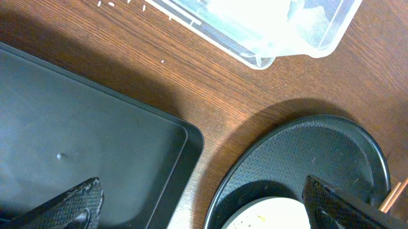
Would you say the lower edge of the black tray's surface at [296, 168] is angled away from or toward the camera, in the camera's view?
Away.
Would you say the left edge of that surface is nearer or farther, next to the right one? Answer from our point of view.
Nearer.
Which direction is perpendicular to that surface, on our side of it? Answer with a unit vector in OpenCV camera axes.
(0.29, 0.13, -0.95)
